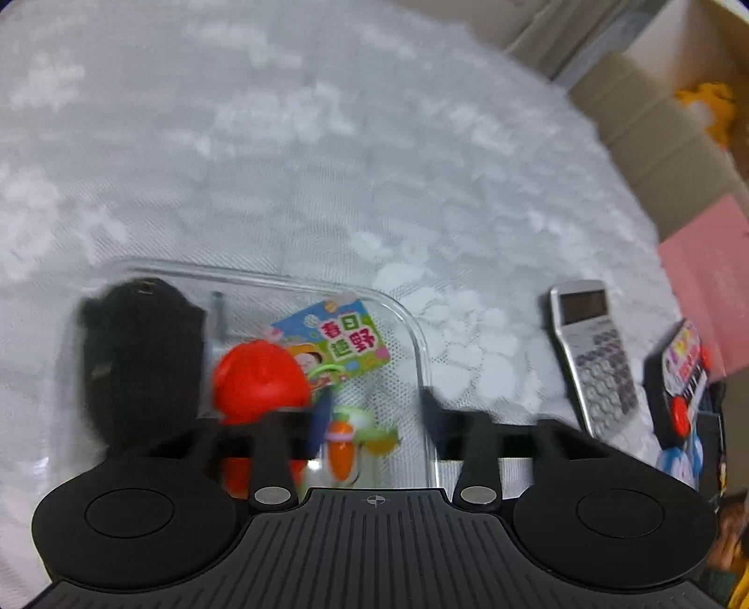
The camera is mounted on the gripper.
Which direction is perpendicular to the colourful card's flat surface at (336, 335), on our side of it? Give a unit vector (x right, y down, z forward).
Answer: (0.04, 0.10, -0.99)
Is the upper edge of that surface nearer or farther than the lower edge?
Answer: Nearer
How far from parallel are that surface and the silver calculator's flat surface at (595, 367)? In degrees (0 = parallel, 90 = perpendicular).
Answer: 35 deg
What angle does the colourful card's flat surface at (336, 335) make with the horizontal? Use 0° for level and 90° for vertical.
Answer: 39 deg
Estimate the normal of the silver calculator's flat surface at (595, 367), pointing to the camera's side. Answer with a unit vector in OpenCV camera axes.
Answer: (0.37, -0.38, -0.85)
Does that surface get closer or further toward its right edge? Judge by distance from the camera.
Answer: Further
